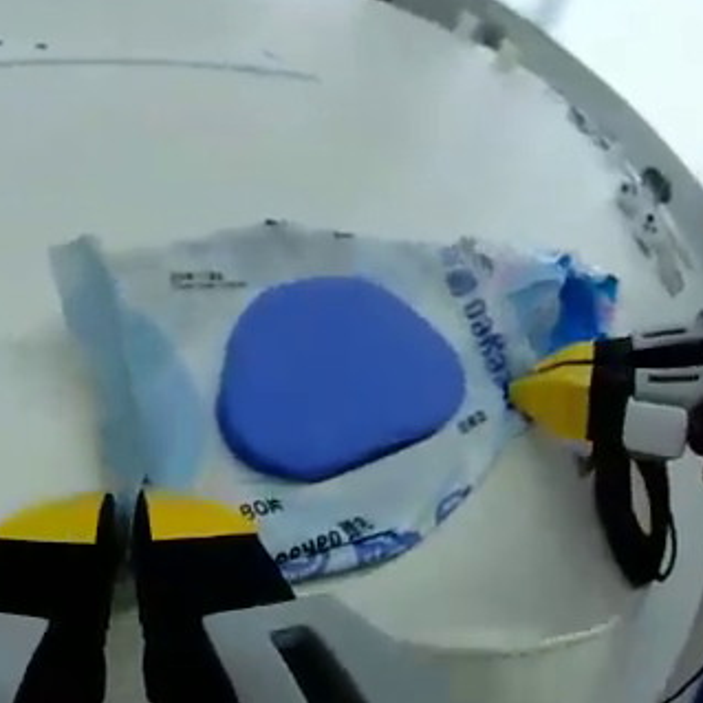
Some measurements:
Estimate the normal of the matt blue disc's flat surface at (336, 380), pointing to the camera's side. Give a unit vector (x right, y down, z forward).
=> x=0.50, y=-0.50, z=-0.71
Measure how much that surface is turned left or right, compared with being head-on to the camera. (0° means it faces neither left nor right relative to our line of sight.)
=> Right by 33°
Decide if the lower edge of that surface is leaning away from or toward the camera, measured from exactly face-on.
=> Toward
